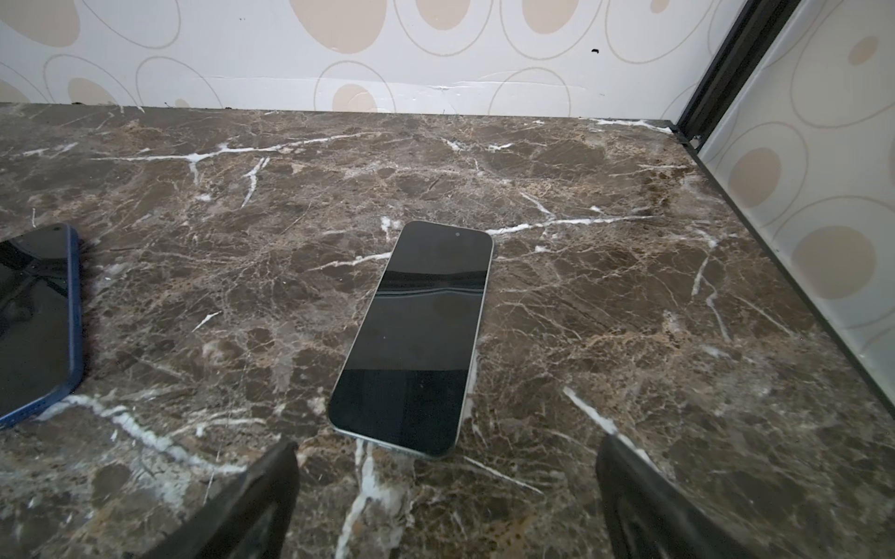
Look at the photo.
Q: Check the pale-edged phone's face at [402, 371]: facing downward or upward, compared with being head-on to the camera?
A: Upward.
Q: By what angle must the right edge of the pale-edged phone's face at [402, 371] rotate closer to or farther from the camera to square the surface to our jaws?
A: Turn it farther from the camera by 1 degree.
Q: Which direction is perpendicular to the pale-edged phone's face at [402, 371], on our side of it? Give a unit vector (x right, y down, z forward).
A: (-0.02, -0.59, -0.80)
